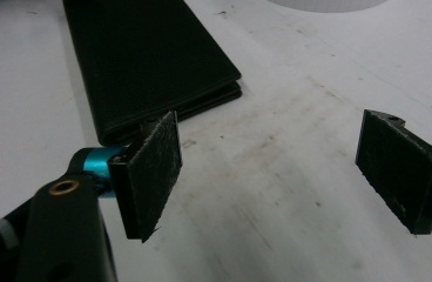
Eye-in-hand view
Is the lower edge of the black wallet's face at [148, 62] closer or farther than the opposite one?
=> Closer
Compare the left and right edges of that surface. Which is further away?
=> The left edge
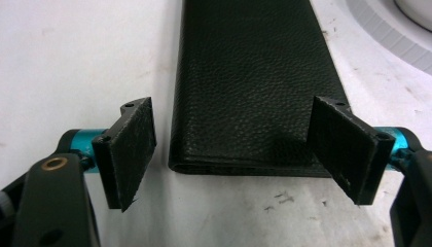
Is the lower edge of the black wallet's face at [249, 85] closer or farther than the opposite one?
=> Closer
